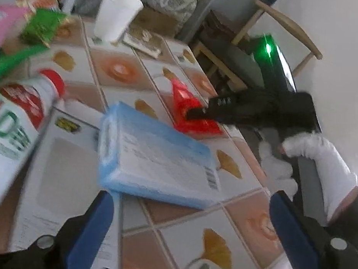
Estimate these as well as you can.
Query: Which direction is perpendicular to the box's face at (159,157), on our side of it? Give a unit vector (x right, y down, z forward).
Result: x=0.69, y=-0.46, z=-0.56
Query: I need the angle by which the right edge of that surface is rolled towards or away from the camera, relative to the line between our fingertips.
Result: away by 45 degrees
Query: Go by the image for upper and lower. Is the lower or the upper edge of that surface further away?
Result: upper
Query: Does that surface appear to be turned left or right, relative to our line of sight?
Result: right
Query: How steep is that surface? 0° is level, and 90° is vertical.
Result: 15 degrees
